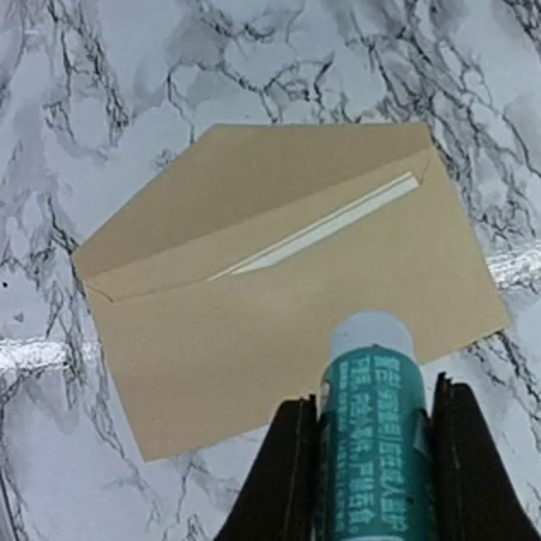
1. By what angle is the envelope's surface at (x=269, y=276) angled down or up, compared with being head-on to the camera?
3° up
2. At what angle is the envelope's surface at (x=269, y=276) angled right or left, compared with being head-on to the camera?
7° left
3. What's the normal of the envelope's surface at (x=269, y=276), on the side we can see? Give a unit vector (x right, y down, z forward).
(-0.12, -0.06, -0.99)
